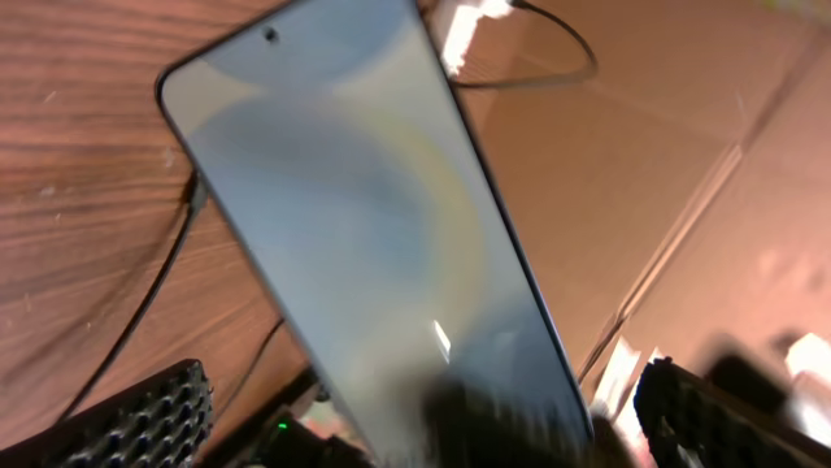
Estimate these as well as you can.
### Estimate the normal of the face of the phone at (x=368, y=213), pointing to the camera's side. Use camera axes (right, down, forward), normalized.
[-0.06, 0.27, -0.96]

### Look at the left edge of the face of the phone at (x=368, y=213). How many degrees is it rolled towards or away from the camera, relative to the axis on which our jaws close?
3 deg away

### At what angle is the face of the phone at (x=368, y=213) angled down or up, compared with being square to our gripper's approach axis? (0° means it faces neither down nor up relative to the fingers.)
10 deg up

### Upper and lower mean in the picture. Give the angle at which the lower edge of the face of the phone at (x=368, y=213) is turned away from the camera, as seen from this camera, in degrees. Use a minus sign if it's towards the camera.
13

